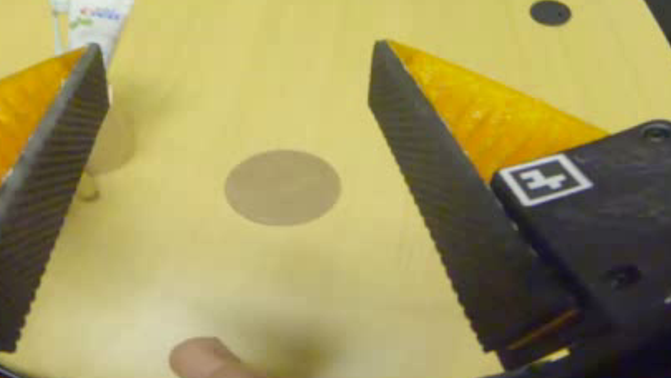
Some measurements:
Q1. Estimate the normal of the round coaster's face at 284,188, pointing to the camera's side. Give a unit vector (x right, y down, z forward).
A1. x=0.08, y=-0.42, z=-0.90

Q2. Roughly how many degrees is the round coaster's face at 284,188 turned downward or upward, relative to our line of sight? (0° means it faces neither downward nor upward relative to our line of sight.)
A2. 25° up

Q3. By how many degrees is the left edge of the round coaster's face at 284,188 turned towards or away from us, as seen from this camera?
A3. 1° towards

